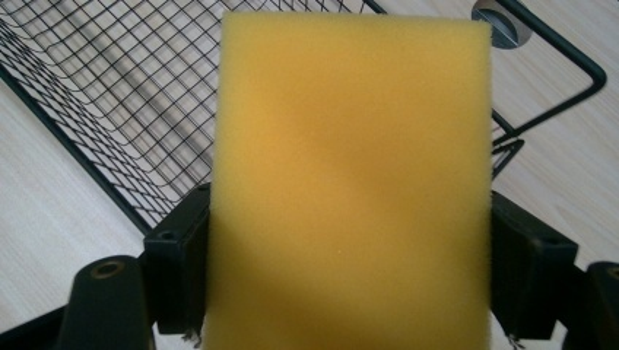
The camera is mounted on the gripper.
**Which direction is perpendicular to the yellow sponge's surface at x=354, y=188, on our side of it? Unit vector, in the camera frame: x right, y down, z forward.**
(0.00, 0.01, -1.00)

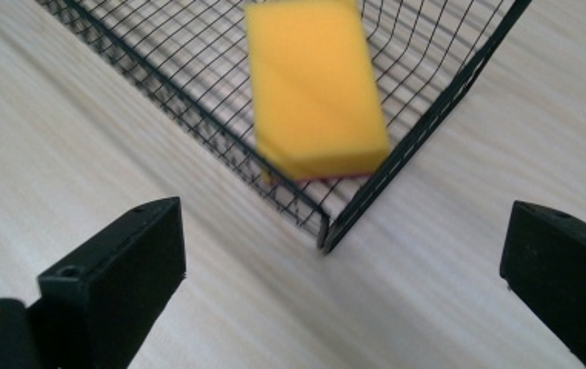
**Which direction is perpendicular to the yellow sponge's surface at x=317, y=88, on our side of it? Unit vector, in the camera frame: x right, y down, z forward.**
(-0.04, -0.34, -0.94)

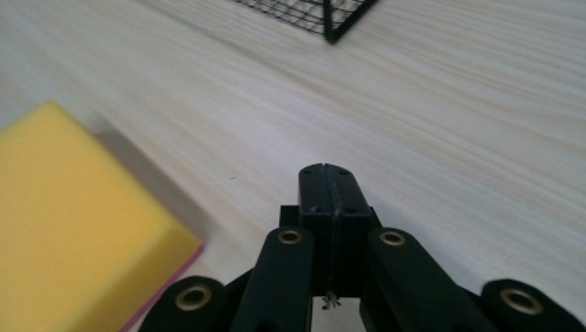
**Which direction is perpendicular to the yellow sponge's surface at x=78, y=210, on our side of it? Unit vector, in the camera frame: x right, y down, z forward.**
(-0.10, -0.48, -0.87)

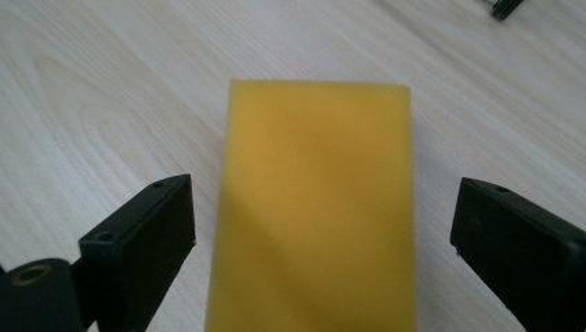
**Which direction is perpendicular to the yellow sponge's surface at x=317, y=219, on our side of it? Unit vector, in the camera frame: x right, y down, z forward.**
(-0.02, -0.23, -0.97)

